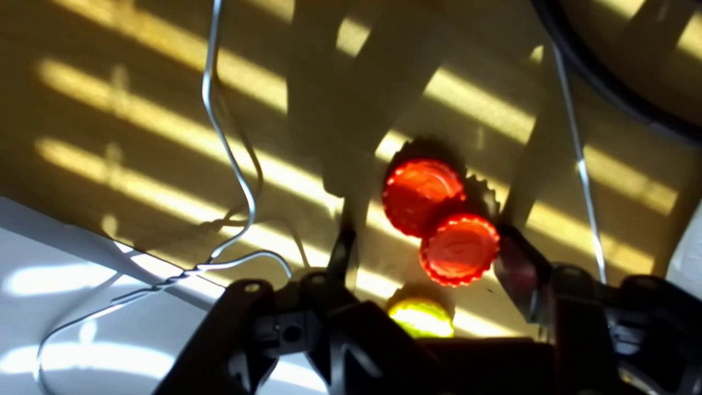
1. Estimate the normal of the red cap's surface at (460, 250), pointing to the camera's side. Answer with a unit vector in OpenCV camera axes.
x=0.07, y=0.36, z=-0.93
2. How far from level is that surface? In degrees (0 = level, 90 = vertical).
4°
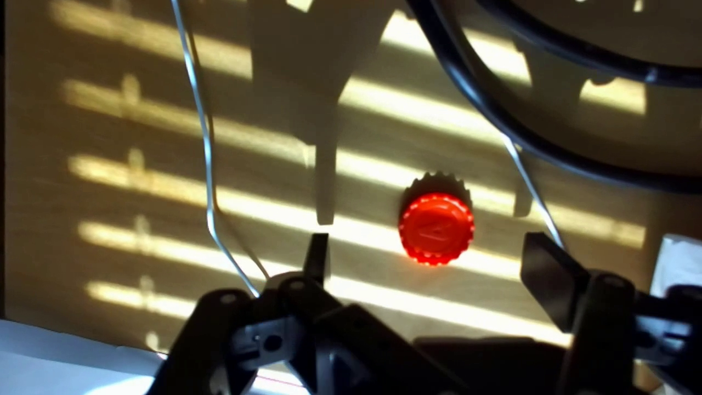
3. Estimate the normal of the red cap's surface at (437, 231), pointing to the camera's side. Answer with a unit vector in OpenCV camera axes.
x=-0.02, y=0.26, z=-0.96
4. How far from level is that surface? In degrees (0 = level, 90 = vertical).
2°
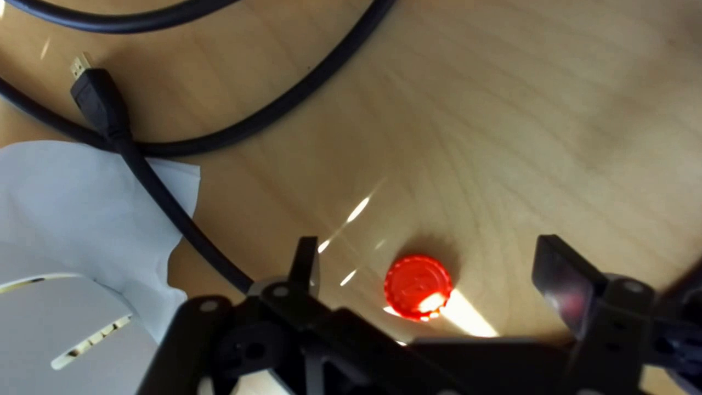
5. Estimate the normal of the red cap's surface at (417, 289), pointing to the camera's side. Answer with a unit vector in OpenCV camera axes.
x=-0.13, y=0.11, z=-0.99
